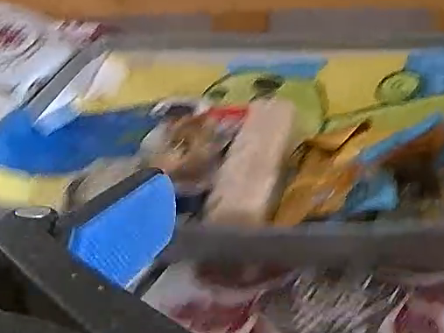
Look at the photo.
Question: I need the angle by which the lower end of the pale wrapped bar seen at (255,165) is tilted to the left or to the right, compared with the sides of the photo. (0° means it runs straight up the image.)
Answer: Left by 22 degrees.

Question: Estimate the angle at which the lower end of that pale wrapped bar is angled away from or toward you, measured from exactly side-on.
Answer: Toward by 52 degrees.

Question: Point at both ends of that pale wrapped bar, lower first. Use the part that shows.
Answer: (229,232) and (282,97)

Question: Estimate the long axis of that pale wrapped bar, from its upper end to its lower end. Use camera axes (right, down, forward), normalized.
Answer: (-0.28, 0.59, -0.76)

